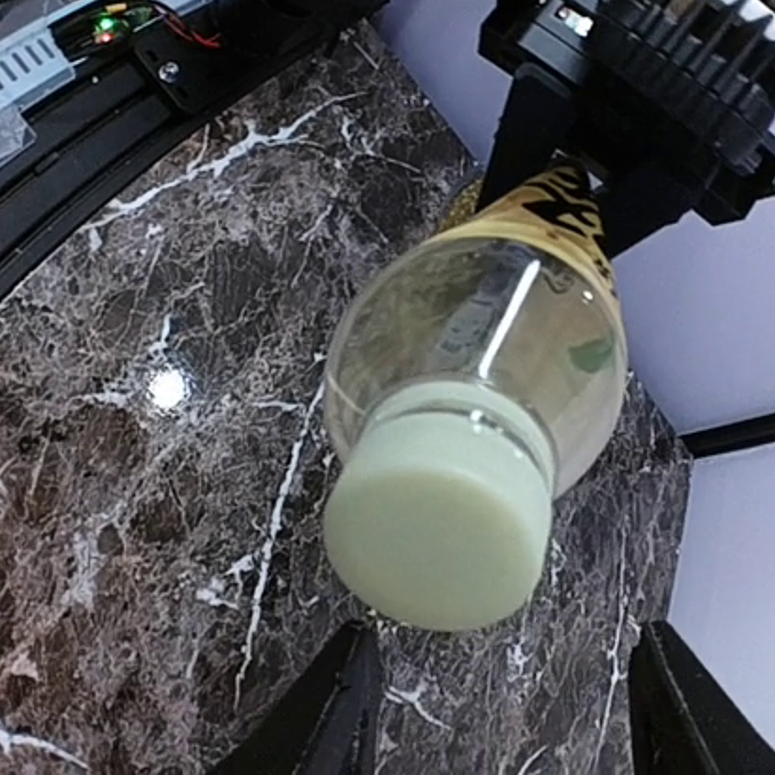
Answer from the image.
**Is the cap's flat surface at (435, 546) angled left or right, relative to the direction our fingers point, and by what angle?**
2 deg right

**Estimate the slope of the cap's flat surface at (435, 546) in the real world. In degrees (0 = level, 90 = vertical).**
60 deg

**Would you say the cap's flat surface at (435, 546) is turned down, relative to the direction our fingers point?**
no

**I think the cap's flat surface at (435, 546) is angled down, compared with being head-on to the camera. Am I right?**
yes

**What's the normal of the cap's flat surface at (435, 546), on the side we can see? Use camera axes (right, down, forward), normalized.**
[-0.15, 0.39, -0.91]

